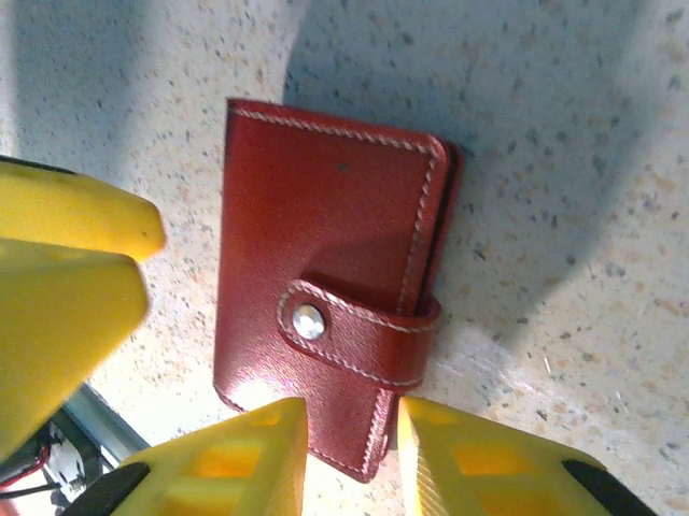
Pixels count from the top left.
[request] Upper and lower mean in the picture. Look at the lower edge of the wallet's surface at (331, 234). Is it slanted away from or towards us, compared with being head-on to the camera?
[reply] Away
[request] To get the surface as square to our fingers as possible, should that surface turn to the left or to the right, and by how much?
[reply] Turn it 31° right
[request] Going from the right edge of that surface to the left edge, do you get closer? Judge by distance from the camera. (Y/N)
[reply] N
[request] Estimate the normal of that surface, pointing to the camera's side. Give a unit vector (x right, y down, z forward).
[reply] [-0.52, 0.24, -0.82]
